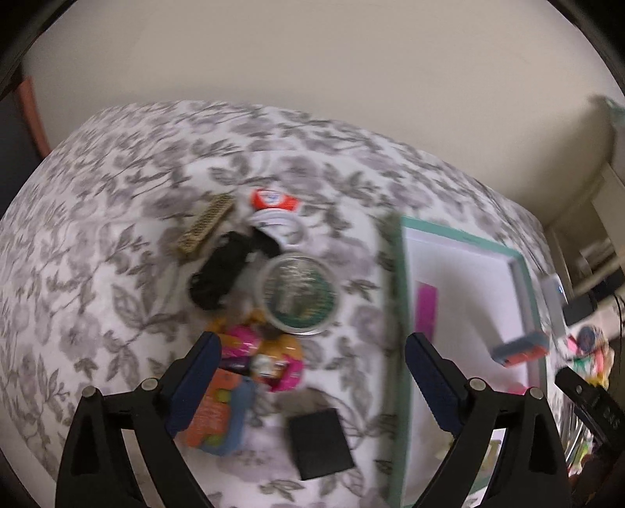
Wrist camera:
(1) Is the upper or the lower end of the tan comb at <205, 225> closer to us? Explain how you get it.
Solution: Ends: upper <231, 195>; lower <181, 256>
Axis, lower to upper (right, down, forward): (0.39, -0.76, 0.52)
Result: Lower
